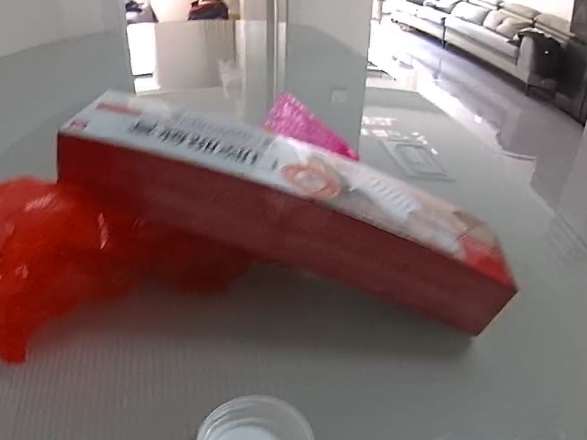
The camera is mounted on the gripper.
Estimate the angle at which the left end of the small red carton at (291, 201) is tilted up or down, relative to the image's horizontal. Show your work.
Ends: left (58, 136); right (513, 298)
Result: Up by 20 degrees
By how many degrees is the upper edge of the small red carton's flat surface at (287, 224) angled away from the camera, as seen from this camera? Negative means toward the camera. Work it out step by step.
Normal (right, down, forward): x=-0.06, y=0.51, z=-0.86
Result: -31
